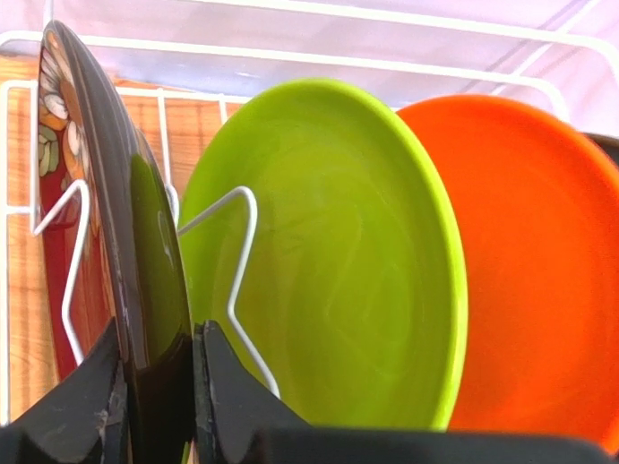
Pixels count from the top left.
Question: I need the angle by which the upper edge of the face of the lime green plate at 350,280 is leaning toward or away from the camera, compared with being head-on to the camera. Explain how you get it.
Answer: Normal (right, down, forward): x=-0.73, y=-0.12, z=-0.68
Result: away by 6°

